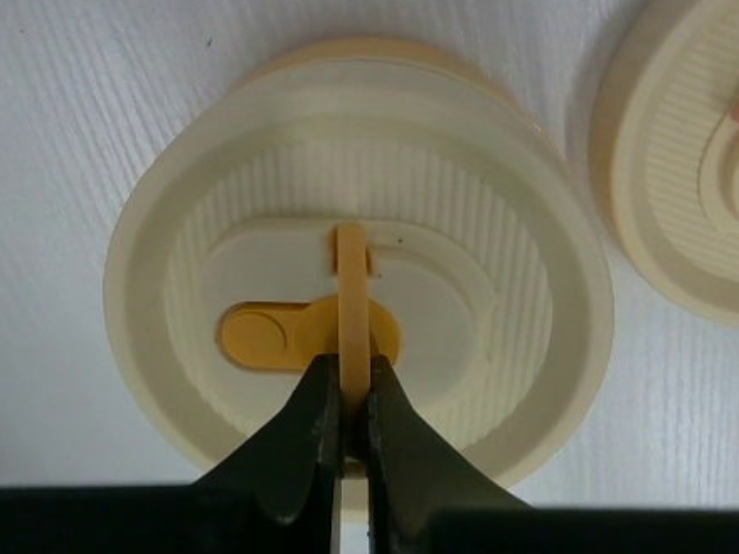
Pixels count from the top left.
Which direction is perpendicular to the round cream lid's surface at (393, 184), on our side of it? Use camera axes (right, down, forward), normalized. x=-0.06, y=0.45, z=-0.89
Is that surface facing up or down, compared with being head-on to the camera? Down
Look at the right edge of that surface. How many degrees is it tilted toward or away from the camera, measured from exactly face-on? Toward the camera by 2 deg
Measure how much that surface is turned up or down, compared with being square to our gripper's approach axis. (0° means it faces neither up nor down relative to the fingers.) Up by 22 deg
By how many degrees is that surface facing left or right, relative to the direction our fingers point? Left by 4 deg
